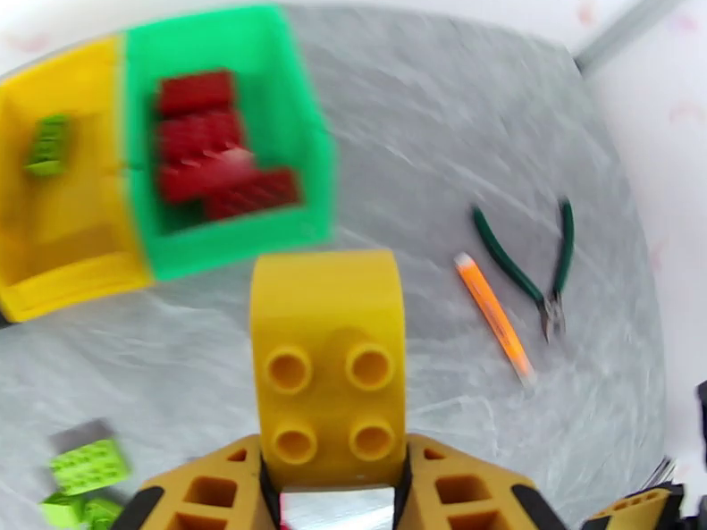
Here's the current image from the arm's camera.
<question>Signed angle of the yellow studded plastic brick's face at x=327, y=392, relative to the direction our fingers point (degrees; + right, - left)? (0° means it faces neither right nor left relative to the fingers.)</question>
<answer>2</answer>
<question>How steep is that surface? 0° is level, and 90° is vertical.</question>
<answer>18°</answer>
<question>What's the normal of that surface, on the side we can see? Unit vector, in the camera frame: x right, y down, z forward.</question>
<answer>[0.08, 0.03, -1.00]</answer>
